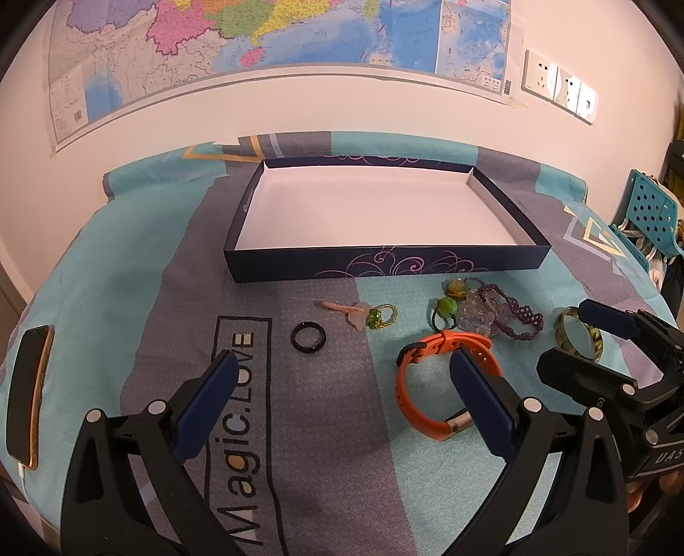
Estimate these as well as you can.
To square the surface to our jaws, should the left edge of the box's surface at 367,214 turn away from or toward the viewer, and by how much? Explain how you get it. Normal (right, down, forward): [0.04, -0.68, -0.73]
Line between the fingertips: [1.00, 0.01, 0.01]
Result: turn it away from the viewer by 2°
